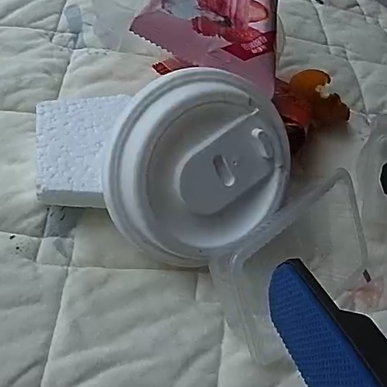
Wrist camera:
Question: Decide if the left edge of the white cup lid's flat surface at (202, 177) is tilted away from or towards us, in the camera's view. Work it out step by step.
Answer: Normal (right, down, forward): [0.37, 0.23, -0.90]
Result: Towards us

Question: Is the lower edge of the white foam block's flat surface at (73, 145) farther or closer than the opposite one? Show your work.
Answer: Normal (right, down, forward): [0.20, -0.54, -0.82]
Result: Closer

